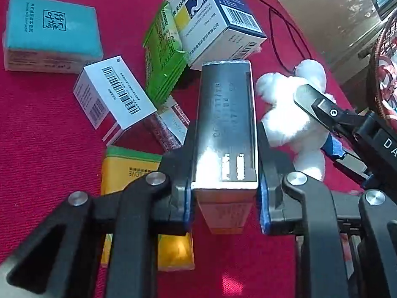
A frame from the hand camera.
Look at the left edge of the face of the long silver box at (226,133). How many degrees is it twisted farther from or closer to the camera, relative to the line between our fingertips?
1° farther from the camera
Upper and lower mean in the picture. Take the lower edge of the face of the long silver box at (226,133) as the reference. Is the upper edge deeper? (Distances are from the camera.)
yes
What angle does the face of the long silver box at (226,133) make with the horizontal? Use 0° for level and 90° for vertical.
40°
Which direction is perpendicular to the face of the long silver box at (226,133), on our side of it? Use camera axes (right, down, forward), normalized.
[-0.10, -0.42, -0.90]
